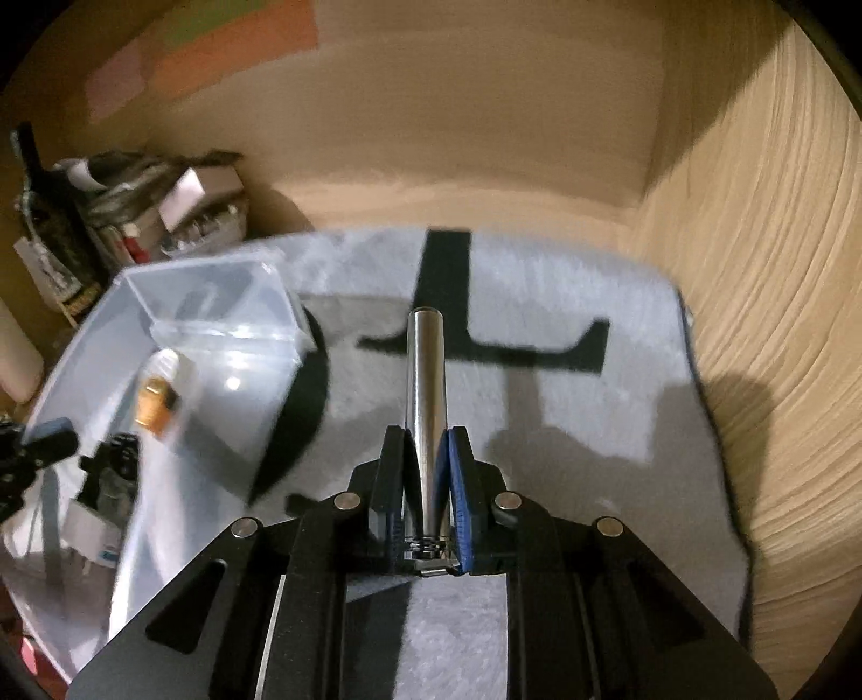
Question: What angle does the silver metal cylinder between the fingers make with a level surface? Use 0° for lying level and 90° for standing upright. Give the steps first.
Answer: Ends: upper (426, 307); lower (425, 558)
Axis, lower to upper (right, down, forward): [-0.01, -0.80, 0.60]
Up: [-0.03, -0.65, -0.76]
Result: 3 degrees

